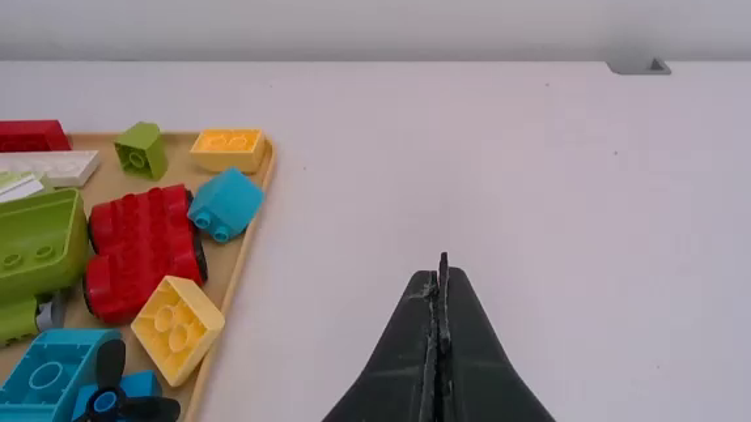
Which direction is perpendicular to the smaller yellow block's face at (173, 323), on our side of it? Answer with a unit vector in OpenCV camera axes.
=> (-0.32, -0.40, -0.86)
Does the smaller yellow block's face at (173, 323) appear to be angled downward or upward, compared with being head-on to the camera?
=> upward
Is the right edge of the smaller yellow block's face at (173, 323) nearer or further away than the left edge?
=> nearer
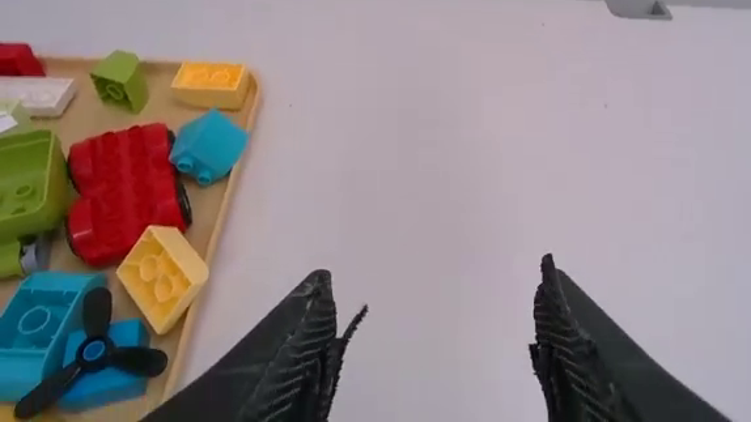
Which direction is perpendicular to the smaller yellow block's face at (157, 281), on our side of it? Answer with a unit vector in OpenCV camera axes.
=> (-0.26, -0.21, -0.94)
